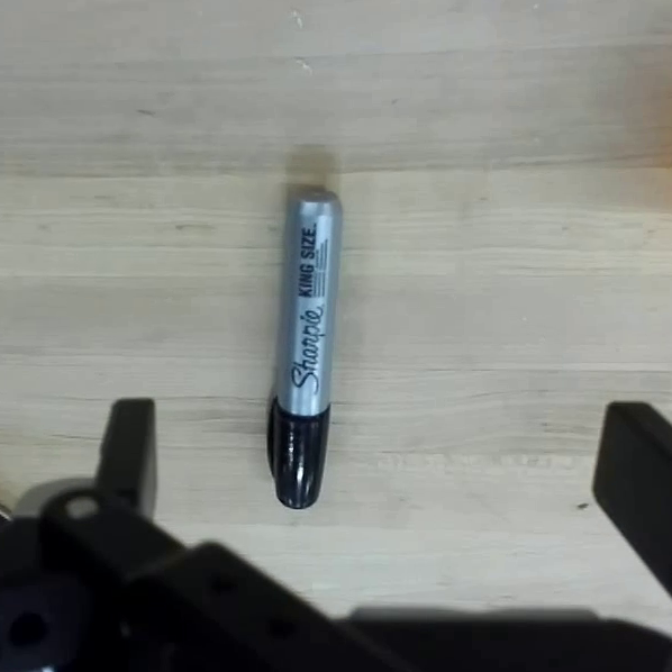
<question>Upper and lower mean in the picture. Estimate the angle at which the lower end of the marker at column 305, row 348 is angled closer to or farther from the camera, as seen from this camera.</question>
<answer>farther by 28 degrees</answer>
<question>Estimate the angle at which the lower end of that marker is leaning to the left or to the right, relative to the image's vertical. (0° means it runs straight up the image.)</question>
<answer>left by 6 degrees</answer>
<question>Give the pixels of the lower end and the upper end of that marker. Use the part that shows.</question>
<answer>column 289, row 507 and column 321, row 188</answer>
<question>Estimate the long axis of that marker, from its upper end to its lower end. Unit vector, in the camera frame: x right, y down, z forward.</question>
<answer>x=-0.10, y=0.89, z=0.44</answer>
